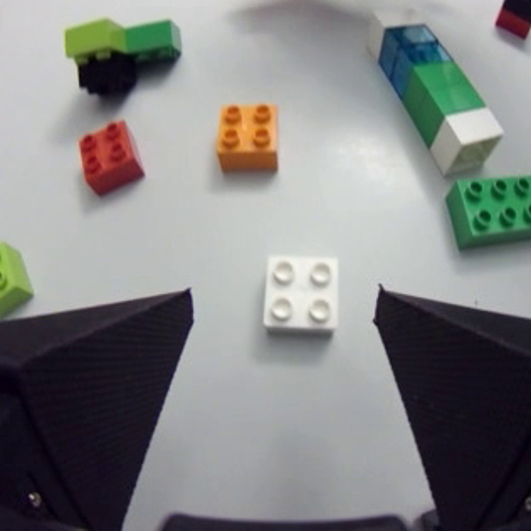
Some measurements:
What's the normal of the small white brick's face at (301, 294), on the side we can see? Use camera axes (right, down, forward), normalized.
[-0.04, -0.28, -0.96]
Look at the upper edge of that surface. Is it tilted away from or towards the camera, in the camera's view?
away
